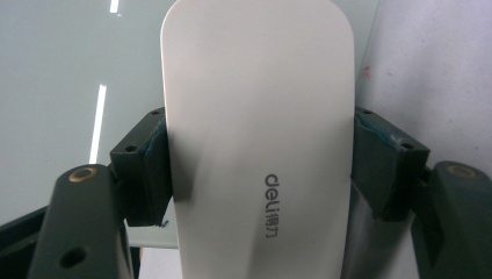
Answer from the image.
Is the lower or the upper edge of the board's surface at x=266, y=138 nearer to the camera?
Upper.
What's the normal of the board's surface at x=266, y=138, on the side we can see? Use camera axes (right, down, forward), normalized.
x=0.06, y=0.18, z=-0.98
